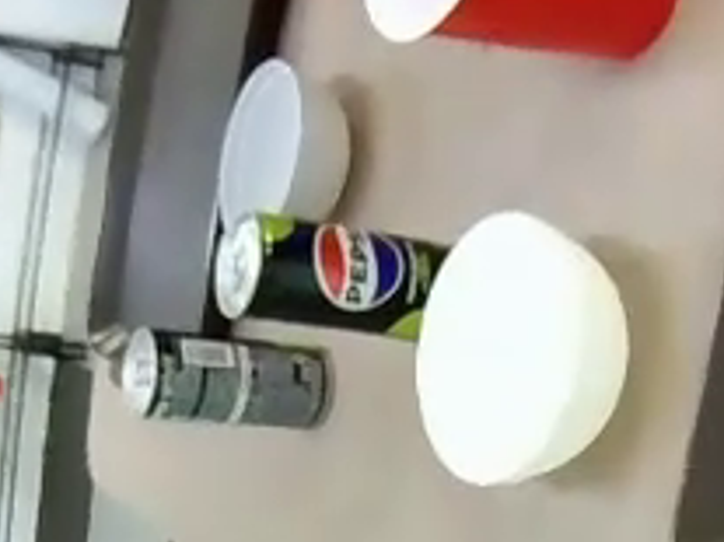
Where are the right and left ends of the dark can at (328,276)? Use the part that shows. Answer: (439,295) and (217,259)
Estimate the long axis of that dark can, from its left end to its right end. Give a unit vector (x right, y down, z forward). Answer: x=0.91, y=0.16, z=0.39
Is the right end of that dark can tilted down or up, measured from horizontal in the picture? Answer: down
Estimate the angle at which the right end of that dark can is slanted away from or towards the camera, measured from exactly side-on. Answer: 21 degrees away
